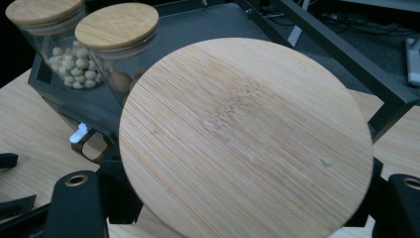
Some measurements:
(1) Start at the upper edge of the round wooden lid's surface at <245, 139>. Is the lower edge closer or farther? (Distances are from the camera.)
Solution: closer
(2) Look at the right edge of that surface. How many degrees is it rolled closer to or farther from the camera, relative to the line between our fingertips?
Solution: closer to the camera by 2°
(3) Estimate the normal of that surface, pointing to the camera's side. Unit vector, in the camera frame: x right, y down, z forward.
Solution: [-0.02, -0.48, -0.88]
